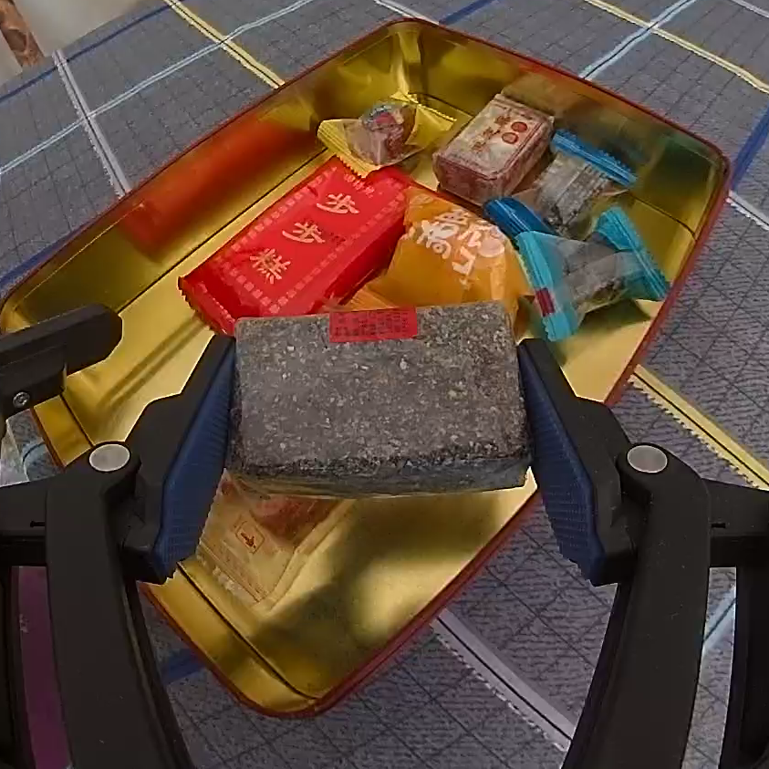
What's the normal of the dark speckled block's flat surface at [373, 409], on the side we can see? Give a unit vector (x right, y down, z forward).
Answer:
(-0.04, -0.36, -0.93)
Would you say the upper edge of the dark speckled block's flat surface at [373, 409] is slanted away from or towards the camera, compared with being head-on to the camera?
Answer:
Away from the camera.
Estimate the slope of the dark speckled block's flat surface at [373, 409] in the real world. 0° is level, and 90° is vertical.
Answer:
5 degrees.
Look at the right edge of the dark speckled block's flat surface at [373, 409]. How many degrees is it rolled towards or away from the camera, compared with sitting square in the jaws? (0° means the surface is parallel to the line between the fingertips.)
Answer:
3 degrees towards the camera.
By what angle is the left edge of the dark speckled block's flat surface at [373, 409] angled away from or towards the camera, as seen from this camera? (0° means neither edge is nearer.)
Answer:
3 degrees away from the camera.
